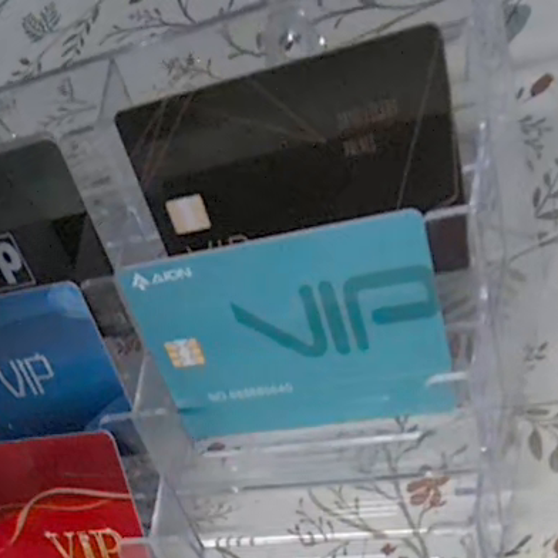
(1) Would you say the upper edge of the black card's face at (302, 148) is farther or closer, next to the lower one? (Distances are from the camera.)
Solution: Closer
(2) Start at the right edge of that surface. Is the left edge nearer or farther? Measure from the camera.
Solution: Farther
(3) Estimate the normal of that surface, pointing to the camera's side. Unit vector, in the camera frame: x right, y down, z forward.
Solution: x=-0.29, y=0.52, z=-0.81
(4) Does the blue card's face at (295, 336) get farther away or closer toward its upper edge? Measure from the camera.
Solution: Closer
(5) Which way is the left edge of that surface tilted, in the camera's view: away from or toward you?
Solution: Away
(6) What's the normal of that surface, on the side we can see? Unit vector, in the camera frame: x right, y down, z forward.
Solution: x=-0.26, y=0.57, z=-0.78
